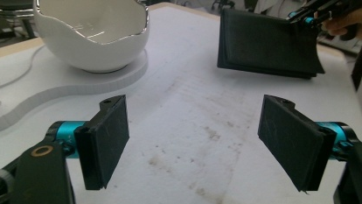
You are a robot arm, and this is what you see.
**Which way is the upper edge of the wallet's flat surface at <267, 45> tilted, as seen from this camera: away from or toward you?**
Away.

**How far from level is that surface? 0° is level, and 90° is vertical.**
37 degrees.

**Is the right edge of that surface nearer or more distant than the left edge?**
More distant.

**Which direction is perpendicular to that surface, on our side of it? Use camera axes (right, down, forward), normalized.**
x=0.26, y=-0.22, z=-0.94

